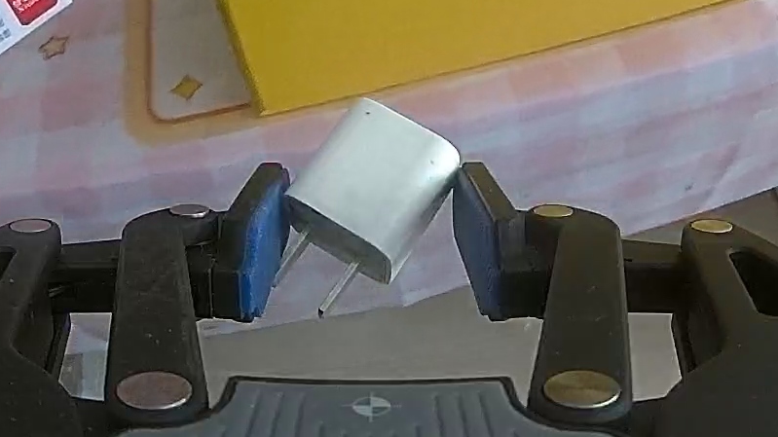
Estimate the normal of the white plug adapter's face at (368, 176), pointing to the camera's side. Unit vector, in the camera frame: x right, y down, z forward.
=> x=0.03, y=-0.40, z=-0.92
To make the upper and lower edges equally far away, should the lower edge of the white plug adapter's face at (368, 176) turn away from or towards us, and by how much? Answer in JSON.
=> {"turn": "away", "degrees": 27}
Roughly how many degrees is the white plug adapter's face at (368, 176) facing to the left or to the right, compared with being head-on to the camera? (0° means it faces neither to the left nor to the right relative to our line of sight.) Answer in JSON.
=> {"direction": "none", "degrees": 0}
